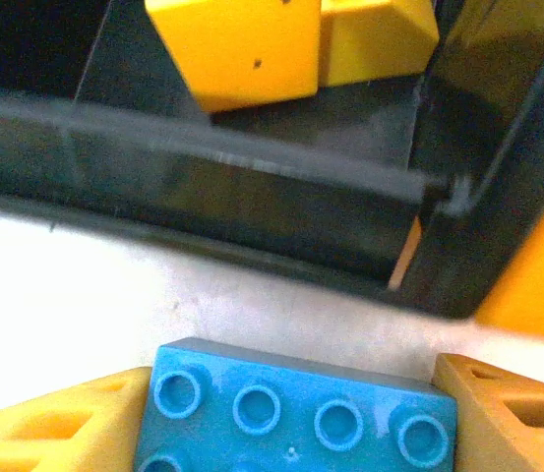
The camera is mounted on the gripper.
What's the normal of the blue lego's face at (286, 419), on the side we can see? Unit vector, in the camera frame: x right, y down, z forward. (-0.07, -0.21, -0.98)
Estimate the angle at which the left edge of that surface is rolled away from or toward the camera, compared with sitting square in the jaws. Away from the camera by 1°
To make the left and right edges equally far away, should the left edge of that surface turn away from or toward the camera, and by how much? Turn it toward the camera by 2°
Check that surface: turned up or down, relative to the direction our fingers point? Up
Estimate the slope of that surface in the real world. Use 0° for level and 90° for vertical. 4°
